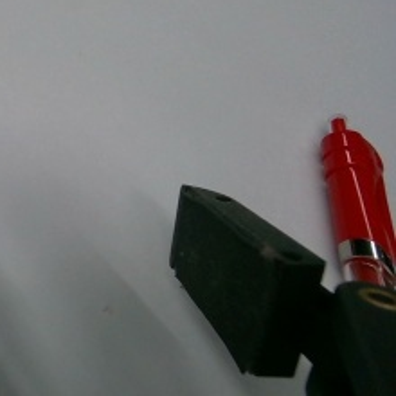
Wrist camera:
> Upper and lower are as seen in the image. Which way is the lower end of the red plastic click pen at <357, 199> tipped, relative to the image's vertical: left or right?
Right.
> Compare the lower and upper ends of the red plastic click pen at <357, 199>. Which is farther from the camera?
The upper end.
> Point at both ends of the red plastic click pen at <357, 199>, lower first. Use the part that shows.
<373, 286> and <342, 116>
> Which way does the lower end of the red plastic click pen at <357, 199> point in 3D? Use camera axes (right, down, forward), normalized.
x=-0.07, y=0.82, z=-0.56
